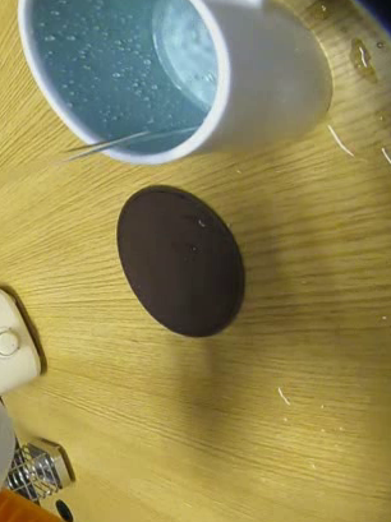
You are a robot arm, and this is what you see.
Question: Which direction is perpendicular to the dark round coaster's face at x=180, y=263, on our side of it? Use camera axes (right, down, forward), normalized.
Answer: [-0.54, 0.29, -0.79]

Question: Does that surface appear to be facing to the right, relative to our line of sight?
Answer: No.

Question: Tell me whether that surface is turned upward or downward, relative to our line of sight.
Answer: Down.

